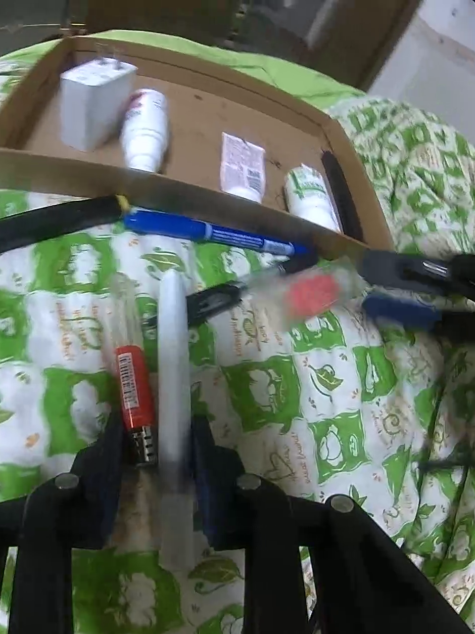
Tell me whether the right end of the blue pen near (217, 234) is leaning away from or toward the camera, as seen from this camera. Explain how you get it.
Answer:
Ends: right (309, 255); left (123, 219)
Axis, left to right (right, down, forward): (0.87, 0.08, 0.49)
Result: away
